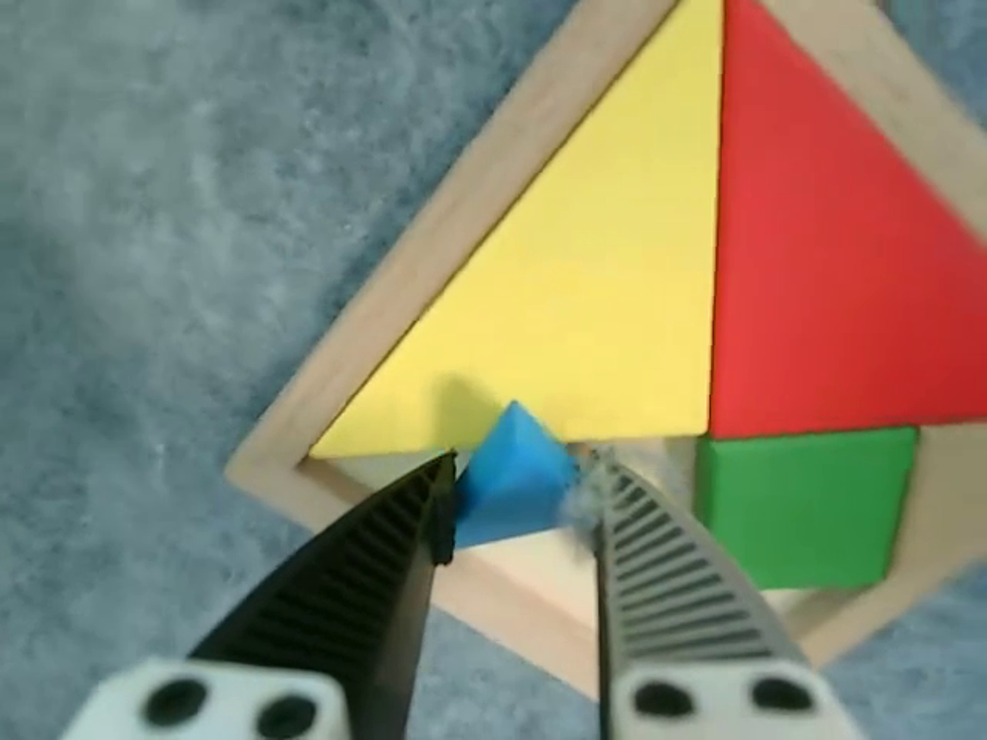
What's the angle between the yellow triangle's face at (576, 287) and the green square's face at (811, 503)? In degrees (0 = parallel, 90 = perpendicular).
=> 2 deg
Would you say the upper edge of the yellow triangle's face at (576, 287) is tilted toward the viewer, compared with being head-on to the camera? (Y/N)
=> Y
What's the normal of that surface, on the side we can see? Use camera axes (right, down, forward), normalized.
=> [-0.03, 0.46, -0.88]
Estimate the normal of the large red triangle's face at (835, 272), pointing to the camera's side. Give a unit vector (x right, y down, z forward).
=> [-0.02, 0.46, -0.89]
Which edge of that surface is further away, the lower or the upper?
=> lower
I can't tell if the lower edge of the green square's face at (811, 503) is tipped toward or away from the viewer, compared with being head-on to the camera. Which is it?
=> away
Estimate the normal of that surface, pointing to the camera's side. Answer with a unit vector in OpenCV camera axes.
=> [-0.01, 0.45, -0.89]
